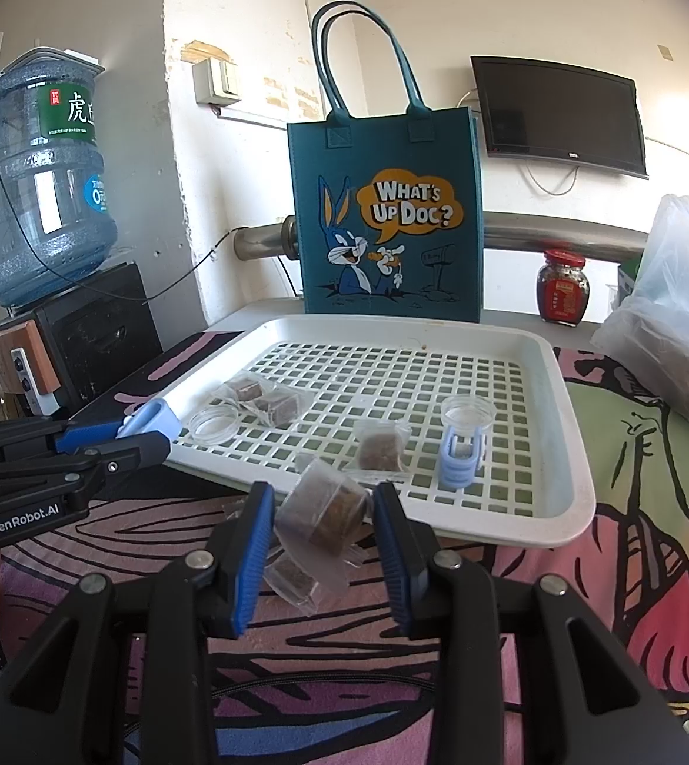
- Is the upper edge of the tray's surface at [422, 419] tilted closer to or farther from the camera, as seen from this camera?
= Farther.
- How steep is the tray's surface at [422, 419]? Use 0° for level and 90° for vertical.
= 3 degrees.
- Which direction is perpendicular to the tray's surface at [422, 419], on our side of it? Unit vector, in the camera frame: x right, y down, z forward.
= [-0.09, -0.87, -0.48]
